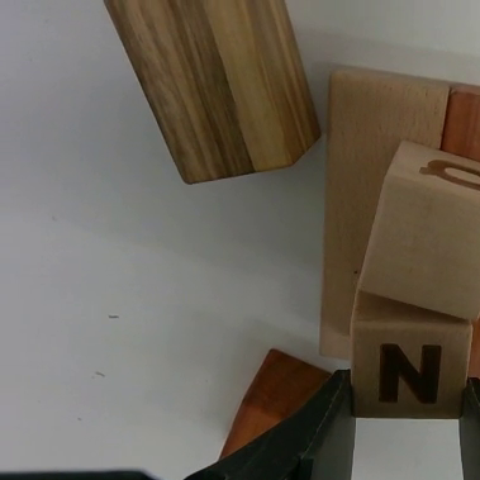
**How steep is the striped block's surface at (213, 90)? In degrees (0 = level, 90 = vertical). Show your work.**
Normal (right, down, forward): x=-0.36, y=0.43, z=-0.83
Up: x=-0.37, y=0.43, z=-0.83
Result: 1°.

